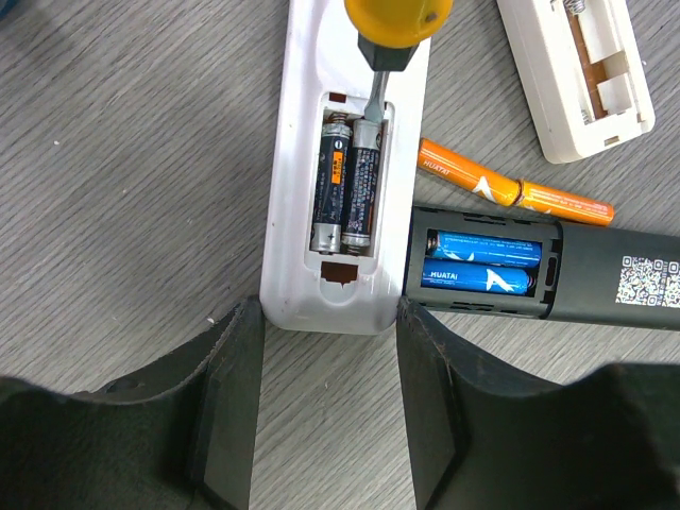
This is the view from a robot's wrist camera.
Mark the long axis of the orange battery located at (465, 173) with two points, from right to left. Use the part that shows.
(517, 199) and (416, 149)
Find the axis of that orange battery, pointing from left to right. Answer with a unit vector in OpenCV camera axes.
[0.91, 0.39, 0.17]
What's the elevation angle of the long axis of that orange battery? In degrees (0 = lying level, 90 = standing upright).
1 degree.
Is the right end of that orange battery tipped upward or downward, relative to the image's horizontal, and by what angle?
Down by 27 degrees.
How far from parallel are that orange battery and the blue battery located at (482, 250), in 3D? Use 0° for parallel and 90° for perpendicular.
17 degrees.
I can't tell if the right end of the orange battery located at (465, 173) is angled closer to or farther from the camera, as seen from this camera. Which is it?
Farther.
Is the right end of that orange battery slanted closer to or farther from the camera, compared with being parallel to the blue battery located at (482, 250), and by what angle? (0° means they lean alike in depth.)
Closer by 5 degrees.
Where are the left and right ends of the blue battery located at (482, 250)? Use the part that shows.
(427, 244) and (540, 256)
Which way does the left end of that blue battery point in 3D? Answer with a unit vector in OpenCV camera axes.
[-0.98, -0.09, -0.17]
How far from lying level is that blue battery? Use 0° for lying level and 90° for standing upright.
1 degree.
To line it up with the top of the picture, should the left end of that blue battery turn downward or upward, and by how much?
Turn it down by 6 degrees.
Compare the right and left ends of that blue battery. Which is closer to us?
Left.
